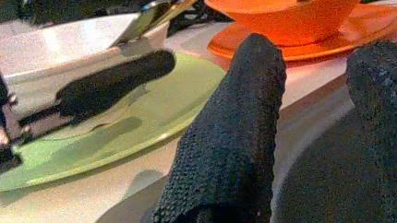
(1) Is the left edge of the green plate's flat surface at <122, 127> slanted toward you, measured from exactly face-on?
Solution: no
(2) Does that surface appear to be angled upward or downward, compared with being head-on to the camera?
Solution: up
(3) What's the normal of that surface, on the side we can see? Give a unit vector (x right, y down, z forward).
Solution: (-0.26, -0.88, -0.40)
